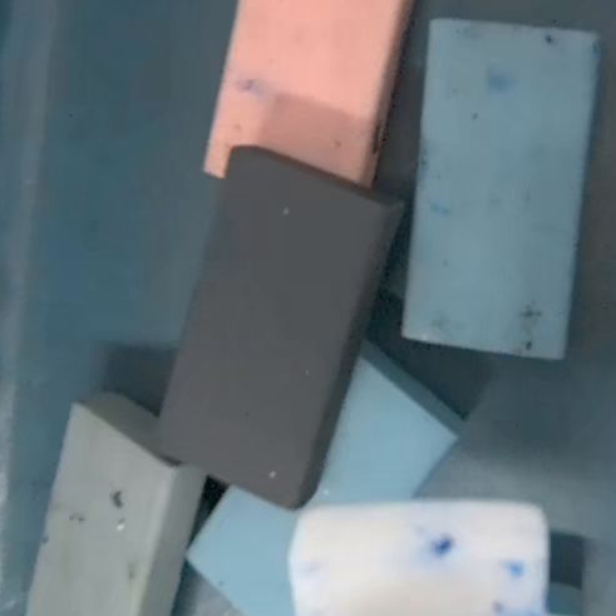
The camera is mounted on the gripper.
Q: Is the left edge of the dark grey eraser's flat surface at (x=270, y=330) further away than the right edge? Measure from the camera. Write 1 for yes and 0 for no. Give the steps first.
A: Normal (right, down, forward): (-0.29, 0.16, -0.94)
Result: 1
